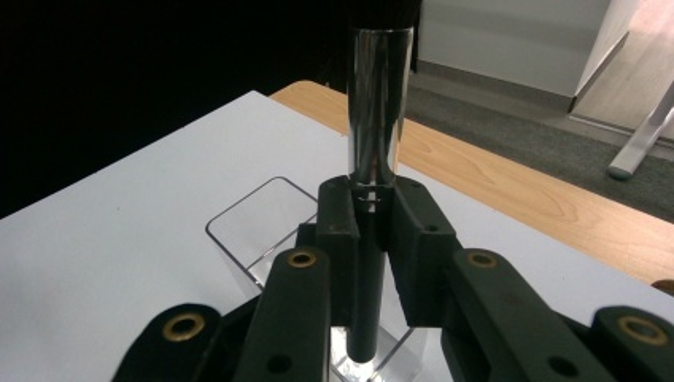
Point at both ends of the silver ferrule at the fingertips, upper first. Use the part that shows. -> (384, 28) and (372, 188)
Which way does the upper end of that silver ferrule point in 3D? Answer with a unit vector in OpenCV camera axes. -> (0.01, -0.83, -0.56)
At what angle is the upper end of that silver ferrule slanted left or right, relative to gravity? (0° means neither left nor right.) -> right by 6°
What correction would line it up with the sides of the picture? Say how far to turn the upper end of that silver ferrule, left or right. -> turn it left by 4°
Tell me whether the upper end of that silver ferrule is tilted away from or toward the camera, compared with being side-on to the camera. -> toward
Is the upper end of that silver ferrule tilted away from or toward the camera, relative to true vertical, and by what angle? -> away by 11°
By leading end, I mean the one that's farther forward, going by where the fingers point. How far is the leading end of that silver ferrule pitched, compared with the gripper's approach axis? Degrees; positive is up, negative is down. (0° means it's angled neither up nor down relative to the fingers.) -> -74
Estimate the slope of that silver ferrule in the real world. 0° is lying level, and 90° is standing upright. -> 78°
